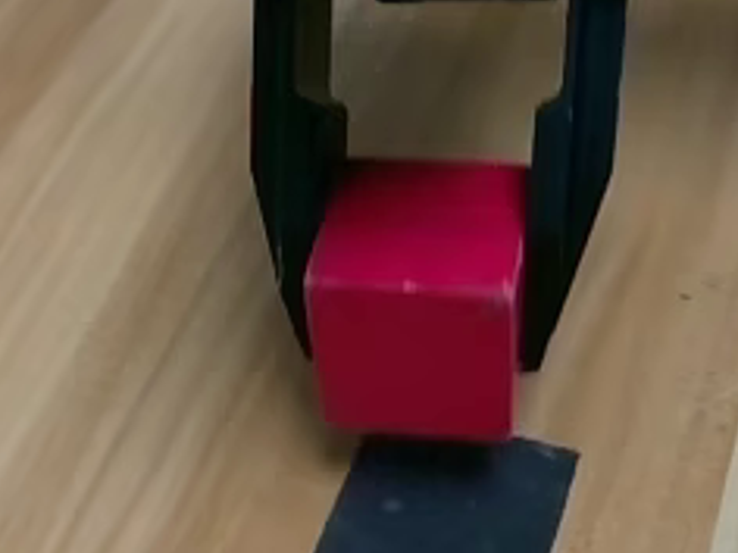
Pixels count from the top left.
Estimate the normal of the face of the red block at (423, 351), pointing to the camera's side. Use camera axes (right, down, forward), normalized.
[-0.21, 0.58, -0.79]
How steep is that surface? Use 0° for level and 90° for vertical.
82 deg
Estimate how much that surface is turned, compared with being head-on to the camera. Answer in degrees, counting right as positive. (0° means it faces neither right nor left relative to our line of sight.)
-13
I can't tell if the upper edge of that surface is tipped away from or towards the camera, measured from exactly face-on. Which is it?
towards
